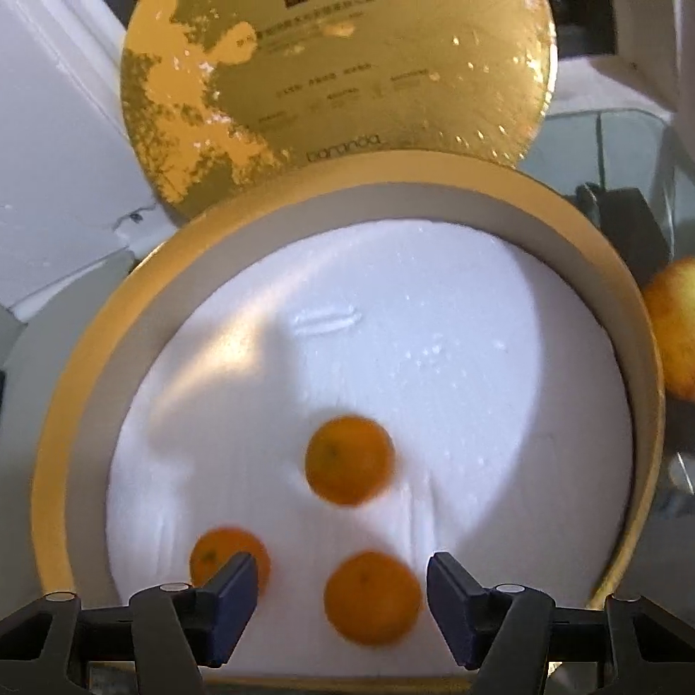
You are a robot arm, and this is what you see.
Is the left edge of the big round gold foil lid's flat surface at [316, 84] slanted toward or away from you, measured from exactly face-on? away
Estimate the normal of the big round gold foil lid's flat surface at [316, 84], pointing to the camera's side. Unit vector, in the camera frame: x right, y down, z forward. x=-0.25, y=0.29, z=-0.92
